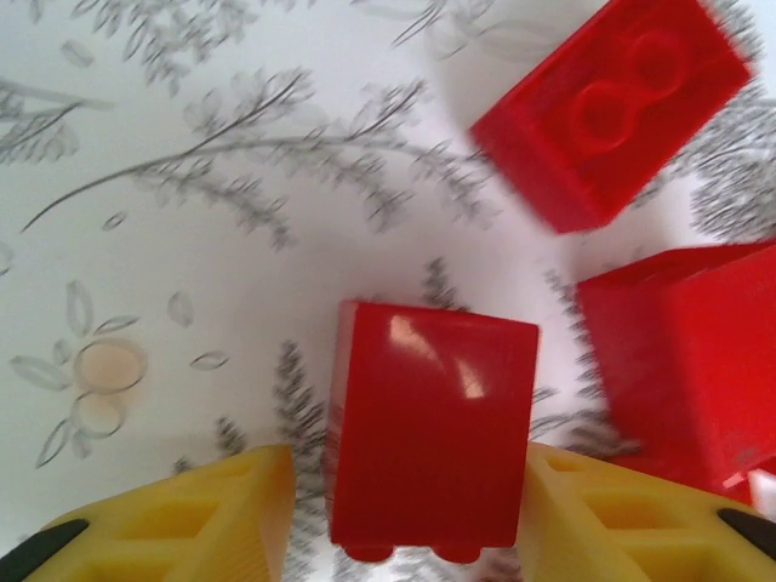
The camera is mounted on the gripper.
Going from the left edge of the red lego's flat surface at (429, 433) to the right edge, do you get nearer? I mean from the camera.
no
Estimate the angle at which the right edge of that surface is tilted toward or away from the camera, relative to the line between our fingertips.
7° away
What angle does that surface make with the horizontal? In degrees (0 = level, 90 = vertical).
4°
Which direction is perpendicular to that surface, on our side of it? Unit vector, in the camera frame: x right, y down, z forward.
[0.10, -0.01, -0.99]
